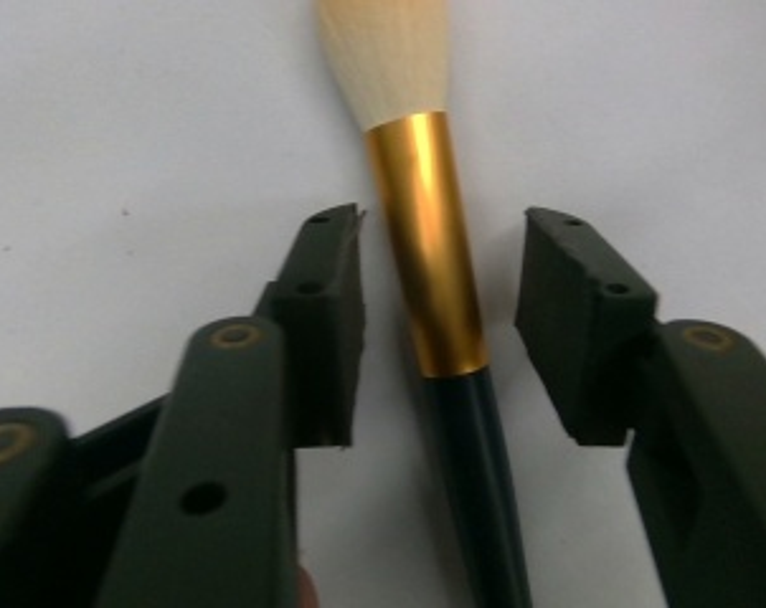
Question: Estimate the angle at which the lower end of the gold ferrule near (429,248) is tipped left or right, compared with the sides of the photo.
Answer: Right by 12 degrees

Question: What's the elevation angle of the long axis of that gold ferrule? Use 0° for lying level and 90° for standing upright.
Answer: 4 degrees

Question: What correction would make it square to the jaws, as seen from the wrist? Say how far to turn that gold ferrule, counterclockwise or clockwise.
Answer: Turn it clockwise by 13 degrees

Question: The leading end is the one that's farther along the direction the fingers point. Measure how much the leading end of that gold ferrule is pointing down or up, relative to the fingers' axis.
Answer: Up by 73 degrees

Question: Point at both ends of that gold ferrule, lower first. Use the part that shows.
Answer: (456,374) and (401,117)

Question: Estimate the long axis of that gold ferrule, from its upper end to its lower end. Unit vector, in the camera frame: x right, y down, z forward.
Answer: [0.21, 0.98, 0.00]

